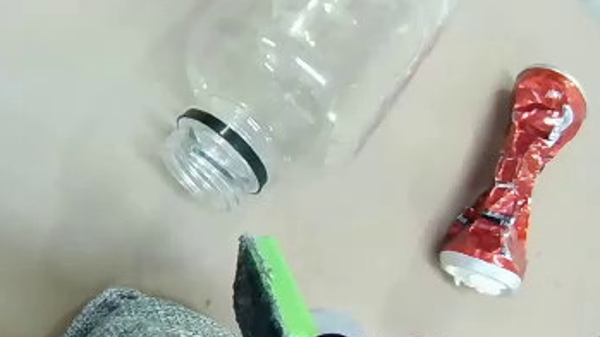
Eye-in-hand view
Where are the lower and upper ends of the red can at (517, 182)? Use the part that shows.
(467, 289) and (558, 71)
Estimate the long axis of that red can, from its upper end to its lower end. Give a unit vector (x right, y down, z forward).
[-0.51, 0.81, -0.29]
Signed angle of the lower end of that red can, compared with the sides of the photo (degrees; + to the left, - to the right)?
23
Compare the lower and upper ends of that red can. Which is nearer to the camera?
The lower end.
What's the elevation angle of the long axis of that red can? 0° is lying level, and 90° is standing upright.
1 degree.
